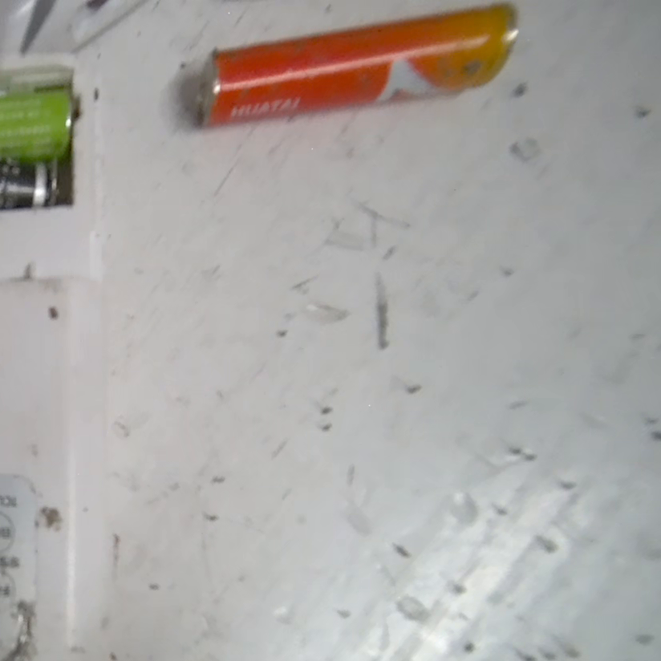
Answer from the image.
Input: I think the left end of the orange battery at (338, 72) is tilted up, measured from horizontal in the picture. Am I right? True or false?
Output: False.
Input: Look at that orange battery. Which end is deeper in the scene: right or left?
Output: Right.
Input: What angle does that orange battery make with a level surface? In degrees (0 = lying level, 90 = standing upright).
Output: 1°.
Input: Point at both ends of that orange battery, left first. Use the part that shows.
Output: (201, 93) and (512, 46)
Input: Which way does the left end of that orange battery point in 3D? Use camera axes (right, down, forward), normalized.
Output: (-0.92, -0.01, -0.39)
